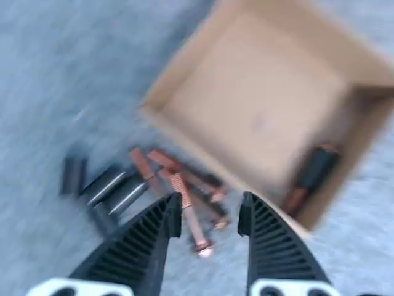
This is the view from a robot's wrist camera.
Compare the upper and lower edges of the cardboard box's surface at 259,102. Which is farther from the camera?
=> the upper edge
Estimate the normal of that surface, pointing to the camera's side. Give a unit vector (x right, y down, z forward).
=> (0.01, -0.10, -0.99)
